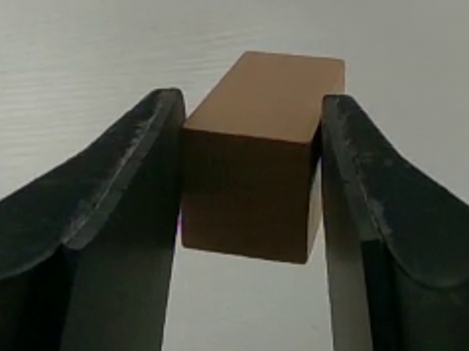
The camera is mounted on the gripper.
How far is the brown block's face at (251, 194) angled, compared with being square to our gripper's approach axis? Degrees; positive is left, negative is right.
13
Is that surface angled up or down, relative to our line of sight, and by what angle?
32 deg down.
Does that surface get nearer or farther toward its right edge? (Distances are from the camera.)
Nearer.
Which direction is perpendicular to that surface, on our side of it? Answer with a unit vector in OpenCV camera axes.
(-0.25, 0.49, -0.84)
